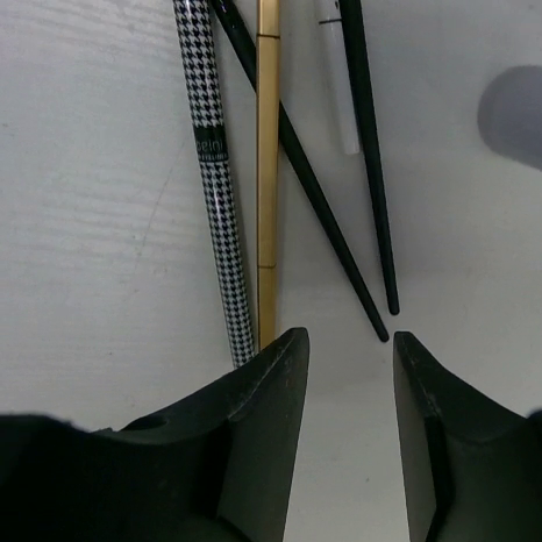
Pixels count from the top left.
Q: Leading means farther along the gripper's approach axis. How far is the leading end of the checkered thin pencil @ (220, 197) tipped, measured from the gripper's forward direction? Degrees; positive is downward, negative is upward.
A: -67
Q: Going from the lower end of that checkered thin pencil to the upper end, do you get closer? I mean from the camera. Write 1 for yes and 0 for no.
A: 1
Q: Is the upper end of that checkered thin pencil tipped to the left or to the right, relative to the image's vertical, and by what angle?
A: 8 degrees left.
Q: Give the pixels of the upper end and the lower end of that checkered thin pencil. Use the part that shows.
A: (191, 0) and (245, 365)
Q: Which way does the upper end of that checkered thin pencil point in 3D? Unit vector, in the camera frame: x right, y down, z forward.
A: (-0.09, -0.90, -0.43)
